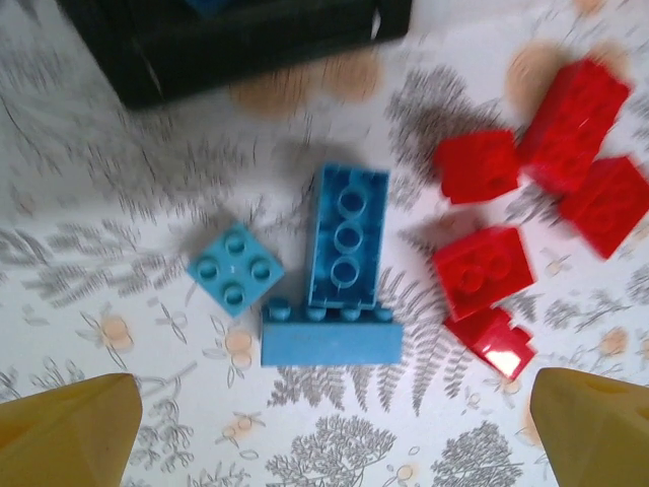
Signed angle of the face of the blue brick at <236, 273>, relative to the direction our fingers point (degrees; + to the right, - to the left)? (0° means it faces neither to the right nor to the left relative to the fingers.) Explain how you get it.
Normal (right, down, forward): x=0.19, y=0.09, z=-0.98
Fingers: x=0.01, y=-0.43, z=0.90
Result: 13

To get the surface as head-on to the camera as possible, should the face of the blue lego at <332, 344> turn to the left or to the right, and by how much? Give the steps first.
Normal (right, down, forward): x=0.17, y=0.09, z=-0.98
Result: Turn it to the left by 12°

